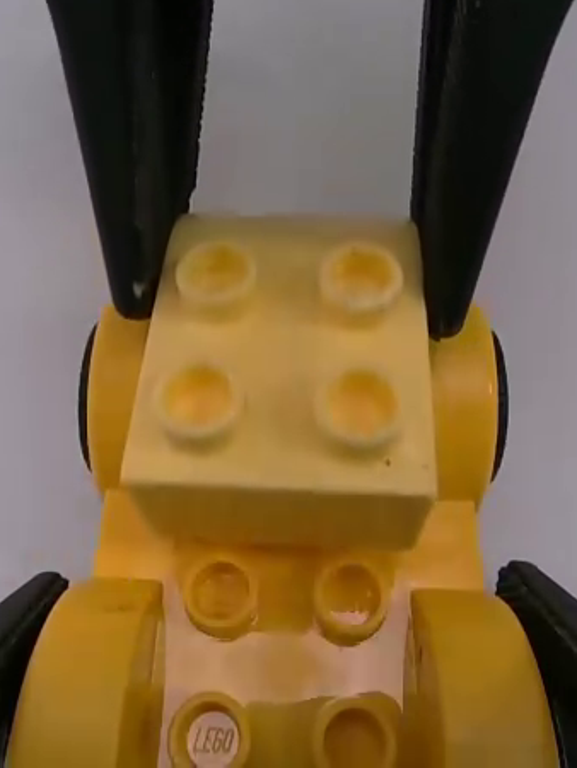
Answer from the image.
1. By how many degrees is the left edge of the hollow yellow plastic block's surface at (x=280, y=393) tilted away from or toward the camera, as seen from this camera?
1 degree away from the camera
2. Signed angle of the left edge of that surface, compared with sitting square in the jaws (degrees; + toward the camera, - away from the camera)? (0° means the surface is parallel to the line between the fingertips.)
-1
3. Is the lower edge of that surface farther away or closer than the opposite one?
closer
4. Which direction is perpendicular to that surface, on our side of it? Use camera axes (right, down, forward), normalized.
x=-0.01, y=-0.39, z=-0.92
